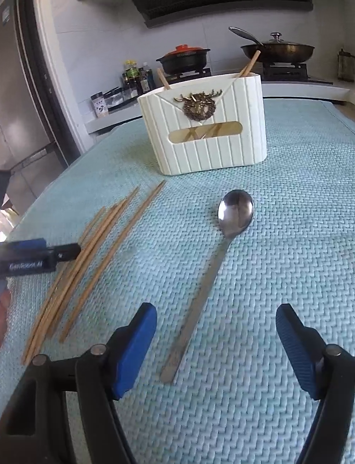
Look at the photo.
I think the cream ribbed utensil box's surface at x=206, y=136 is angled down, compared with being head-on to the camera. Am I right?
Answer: Yes.
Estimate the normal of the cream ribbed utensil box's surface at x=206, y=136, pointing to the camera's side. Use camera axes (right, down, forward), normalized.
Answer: x=-0.15, y=0.71, z=-0.69
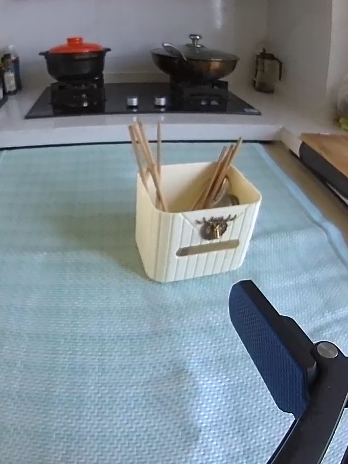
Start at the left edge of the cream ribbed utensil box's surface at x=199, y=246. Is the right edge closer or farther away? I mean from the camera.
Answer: Farther away.
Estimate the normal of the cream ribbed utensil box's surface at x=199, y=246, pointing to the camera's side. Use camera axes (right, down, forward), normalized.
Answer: x=0.29, y=0.62, z=-0.73
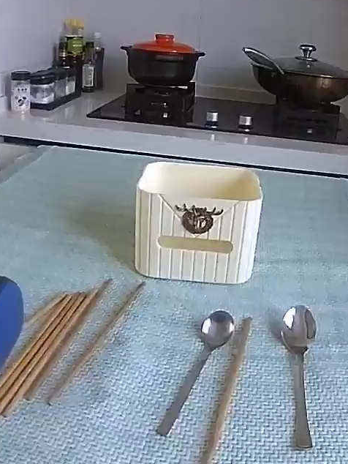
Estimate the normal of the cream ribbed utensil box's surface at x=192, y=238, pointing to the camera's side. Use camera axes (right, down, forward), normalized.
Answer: x=-0.08, y=0.46, z=-0.88
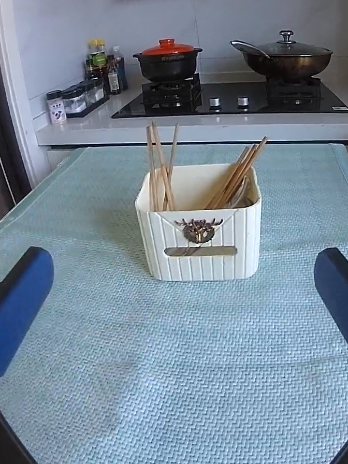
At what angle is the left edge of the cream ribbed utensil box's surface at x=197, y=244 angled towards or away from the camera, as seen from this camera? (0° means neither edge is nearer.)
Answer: Away from the camera by 4°.
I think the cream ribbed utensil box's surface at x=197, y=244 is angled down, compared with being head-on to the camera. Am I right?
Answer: Yes.
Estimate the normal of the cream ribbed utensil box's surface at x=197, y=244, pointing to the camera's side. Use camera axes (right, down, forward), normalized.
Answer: x=-0.12, y=0.63, z=-0.77
